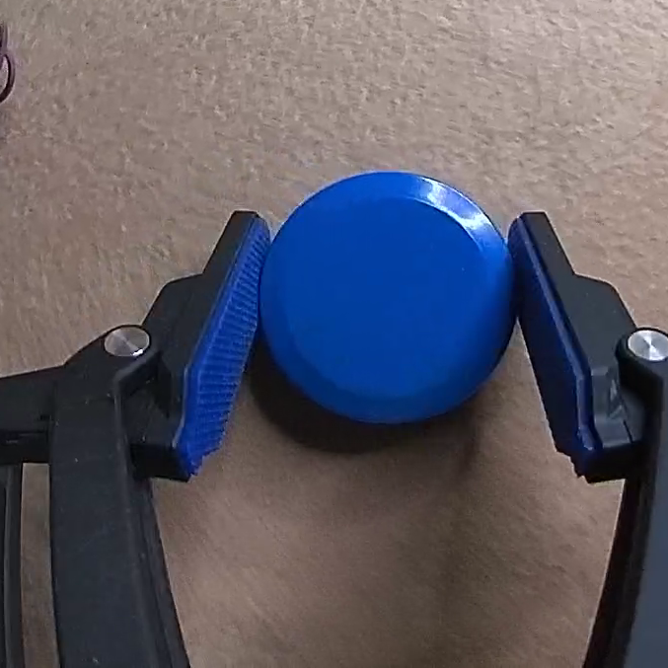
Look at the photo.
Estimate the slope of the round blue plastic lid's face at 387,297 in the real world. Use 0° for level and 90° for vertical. 6°
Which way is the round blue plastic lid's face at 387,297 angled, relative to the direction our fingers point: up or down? up
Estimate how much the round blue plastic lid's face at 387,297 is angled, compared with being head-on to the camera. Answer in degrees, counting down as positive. 5
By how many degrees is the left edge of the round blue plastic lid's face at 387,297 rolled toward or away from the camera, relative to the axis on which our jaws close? 3° away
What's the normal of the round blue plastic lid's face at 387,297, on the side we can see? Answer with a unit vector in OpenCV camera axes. x=-0.13, y=0.14, z=-0.98
